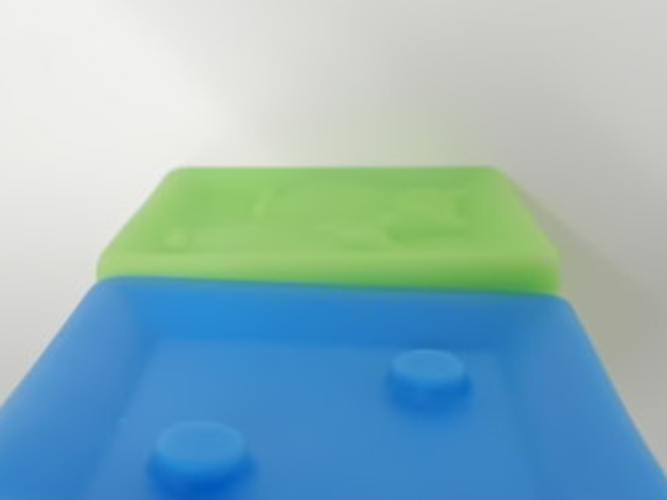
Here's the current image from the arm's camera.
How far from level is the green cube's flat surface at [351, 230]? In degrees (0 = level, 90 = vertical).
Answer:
88 degrees
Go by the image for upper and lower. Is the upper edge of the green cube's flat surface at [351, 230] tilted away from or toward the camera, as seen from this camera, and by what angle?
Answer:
74 degrees away
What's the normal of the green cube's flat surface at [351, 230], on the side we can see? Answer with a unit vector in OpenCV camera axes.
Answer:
x=0.02, y=-0.96, z=-0.29
